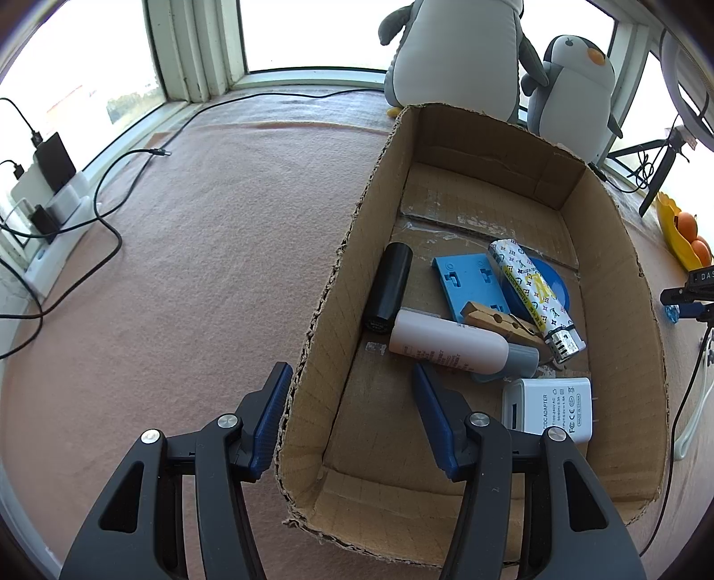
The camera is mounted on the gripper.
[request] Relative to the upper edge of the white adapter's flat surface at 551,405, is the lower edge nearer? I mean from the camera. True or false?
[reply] True.
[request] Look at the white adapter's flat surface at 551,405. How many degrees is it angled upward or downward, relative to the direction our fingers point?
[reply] Up by 44°.
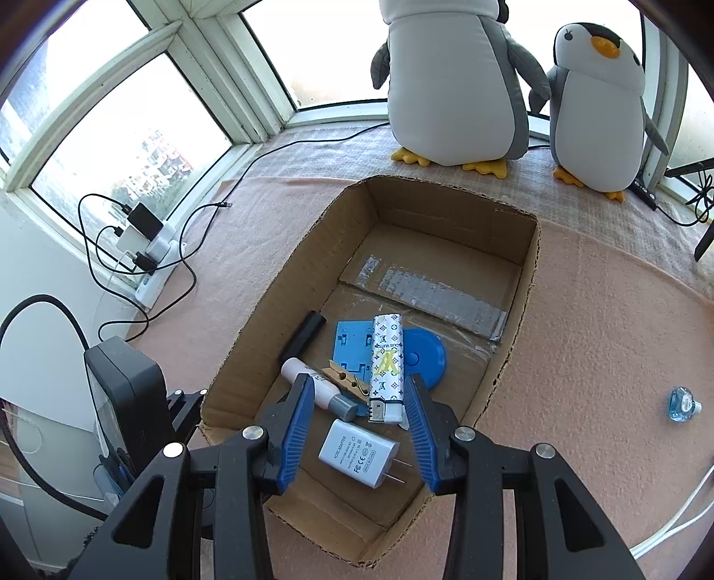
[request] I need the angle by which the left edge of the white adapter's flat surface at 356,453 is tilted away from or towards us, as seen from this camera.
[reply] Away by 22°.
